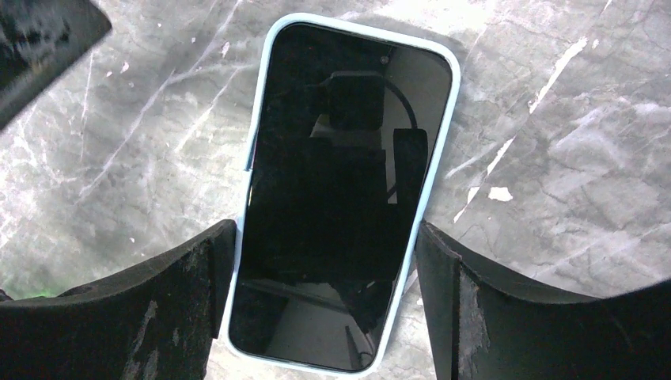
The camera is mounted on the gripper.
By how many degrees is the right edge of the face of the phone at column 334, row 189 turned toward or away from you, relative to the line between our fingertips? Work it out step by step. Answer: Normal (right, down, forward): [-0.06, 0.25, -0.97]
Line between the fingertips: [1.00, 0.00, -0.02]
Result: 2° toward me
